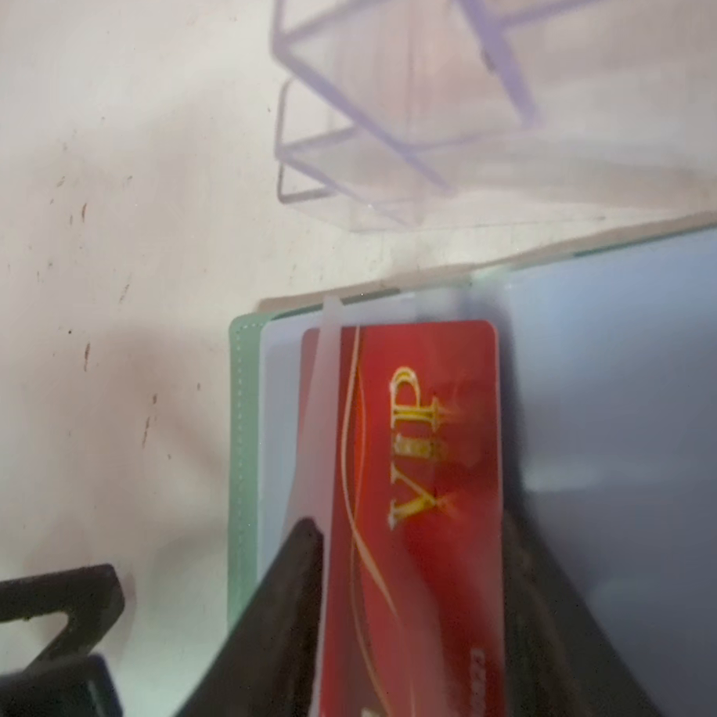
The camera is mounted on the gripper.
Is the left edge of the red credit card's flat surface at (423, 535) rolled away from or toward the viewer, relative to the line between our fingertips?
away

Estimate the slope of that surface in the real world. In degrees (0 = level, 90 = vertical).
18°

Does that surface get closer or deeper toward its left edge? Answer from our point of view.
deeper

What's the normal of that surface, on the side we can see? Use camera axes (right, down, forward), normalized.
(-0.39, -0.13, -0.91)

